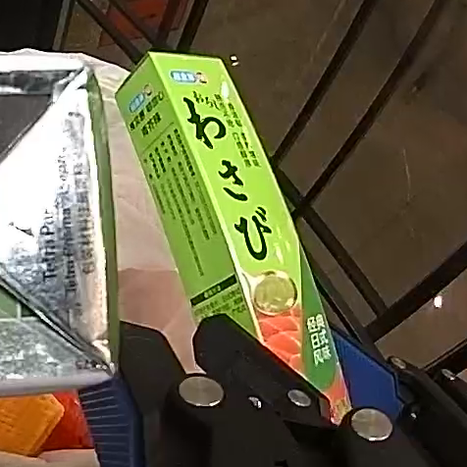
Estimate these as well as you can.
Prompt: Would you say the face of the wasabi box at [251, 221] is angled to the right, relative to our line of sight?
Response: Yes.

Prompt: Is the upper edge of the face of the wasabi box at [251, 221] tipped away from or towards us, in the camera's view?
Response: Away from us.

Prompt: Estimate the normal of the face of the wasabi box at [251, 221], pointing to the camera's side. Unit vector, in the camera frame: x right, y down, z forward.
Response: [0.63, -0.39, -0.67]

